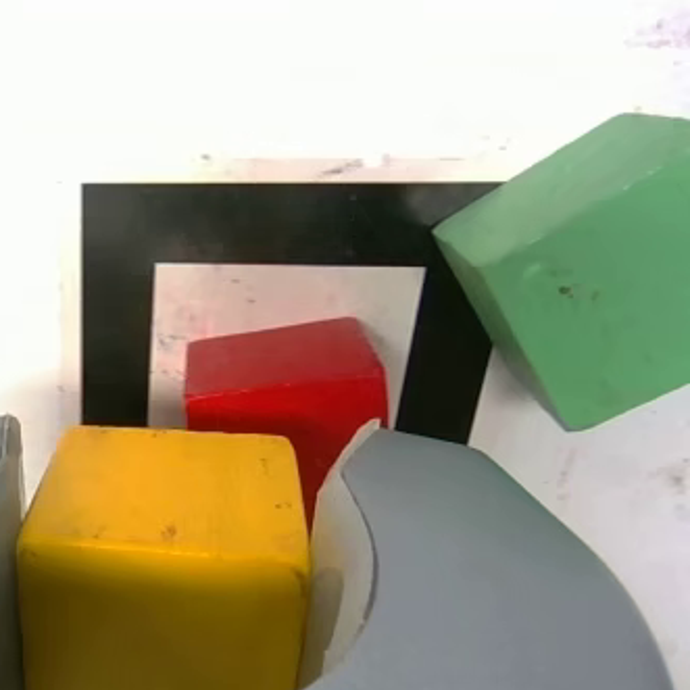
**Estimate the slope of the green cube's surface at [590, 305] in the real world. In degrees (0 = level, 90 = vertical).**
1 deg

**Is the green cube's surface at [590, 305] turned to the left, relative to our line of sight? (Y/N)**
N

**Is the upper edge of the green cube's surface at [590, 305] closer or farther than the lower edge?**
closer

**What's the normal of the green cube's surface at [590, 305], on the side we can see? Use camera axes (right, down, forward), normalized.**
x=0.12, y=0.30, z=-0.95

